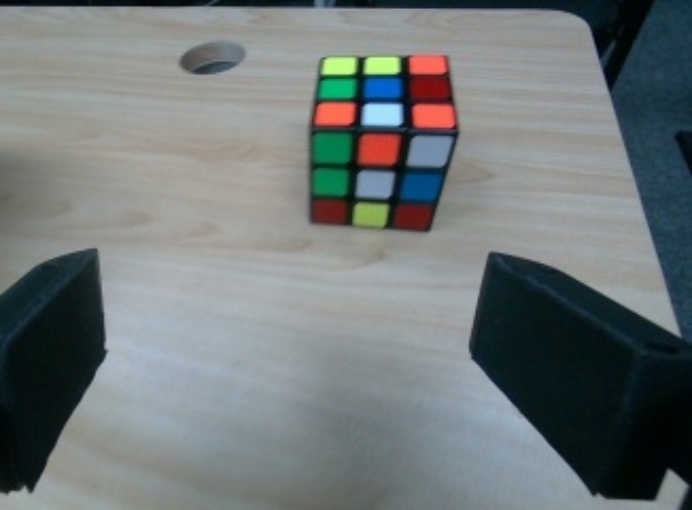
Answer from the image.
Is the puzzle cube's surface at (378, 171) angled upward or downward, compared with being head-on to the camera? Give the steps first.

Normal (right, down, forward): [-0.06, 0.76, -0.64]
Result: Downward.

